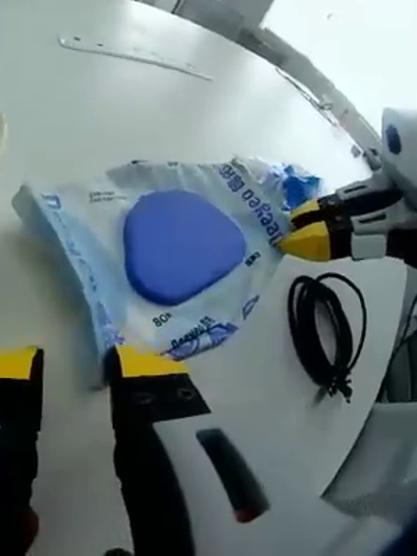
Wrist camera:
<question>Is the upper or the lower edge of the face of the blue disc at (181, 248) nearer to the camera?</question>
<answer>the lower edge</answer>
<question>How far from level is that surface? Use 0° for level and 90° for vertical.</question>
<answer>3°</answer>
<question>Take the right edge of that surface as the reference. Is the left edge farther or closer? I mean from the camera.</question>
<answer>closer</answer>
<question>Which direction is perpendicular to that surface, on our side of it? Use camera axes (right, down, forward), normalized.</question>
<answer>(0.61, -0.37, -0.70)</answer>
